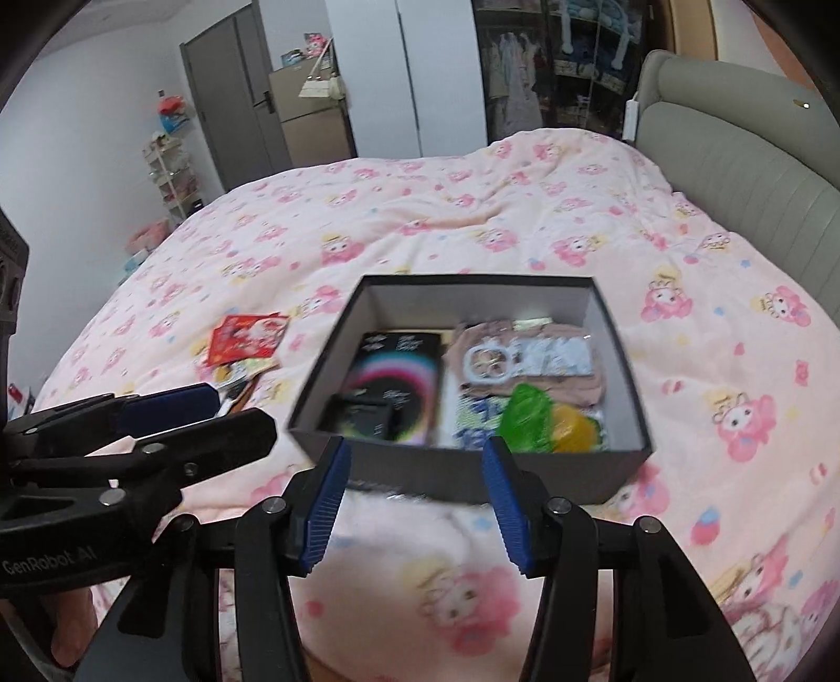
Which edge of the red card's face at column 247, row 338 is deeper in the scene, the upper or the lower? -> Upper
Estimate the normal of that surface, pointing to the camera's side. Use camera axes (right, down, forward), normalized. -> (-0.04, -0.63, -0.78)
